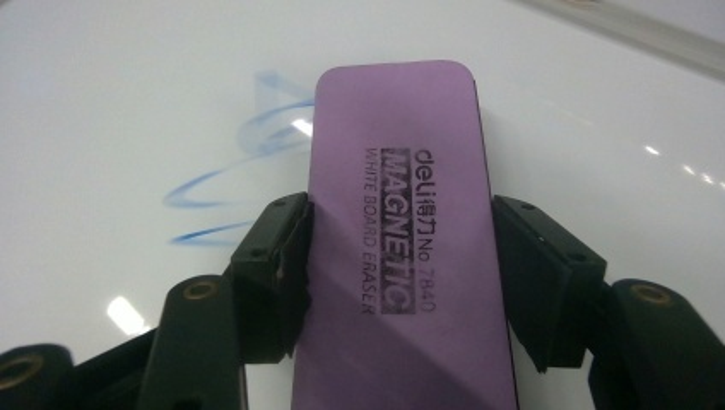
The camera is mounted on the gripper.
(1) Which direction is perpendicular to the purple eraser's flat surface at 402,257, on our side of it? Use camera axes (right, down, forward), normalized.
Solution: [-0.08, -0.33, -0.94]
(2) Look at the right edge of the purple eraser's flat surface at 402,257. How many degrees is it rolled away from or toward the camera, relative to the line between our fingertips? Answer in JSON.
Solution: {"direction": "toward", "degrees": 5}
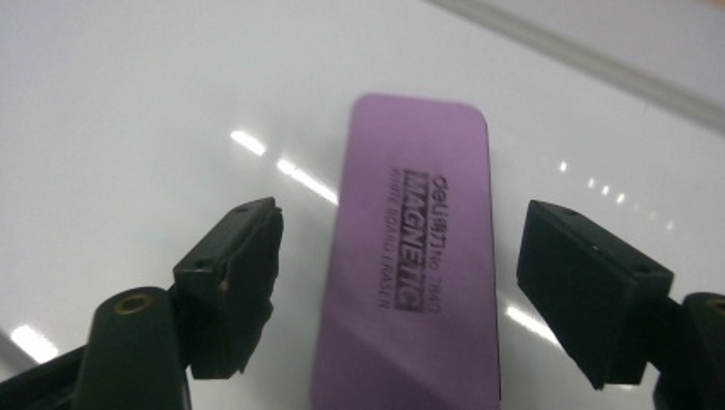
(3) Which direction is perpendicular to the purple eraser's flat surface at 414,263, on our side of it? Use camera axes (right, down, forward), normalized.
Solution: [0.03, -0.42, -0.91]
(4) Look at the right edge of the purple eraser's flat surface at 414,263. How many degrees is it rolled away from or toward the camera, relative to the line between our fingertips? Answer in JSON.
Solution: {"direction": "away", "degrees": 1}
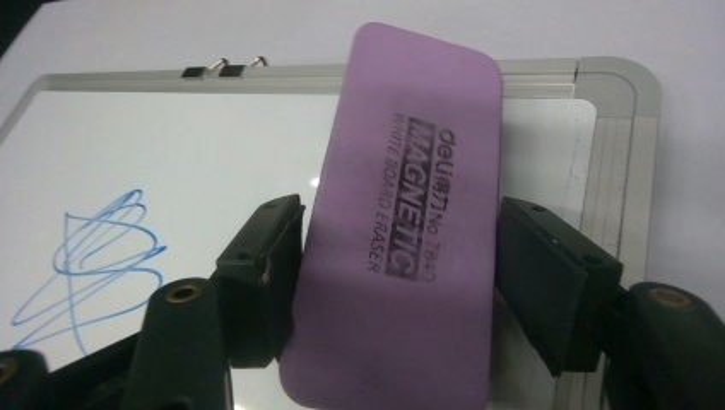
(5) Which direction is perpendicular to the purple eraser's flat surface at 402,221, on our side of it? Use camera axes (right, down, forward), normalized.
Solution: [0.07, -0.31, -0.95]
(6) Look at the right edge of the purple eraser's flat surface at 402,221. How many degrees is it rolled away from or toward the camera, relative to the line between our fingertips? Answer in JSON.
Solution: {"direction": "away", "degrees": 3}
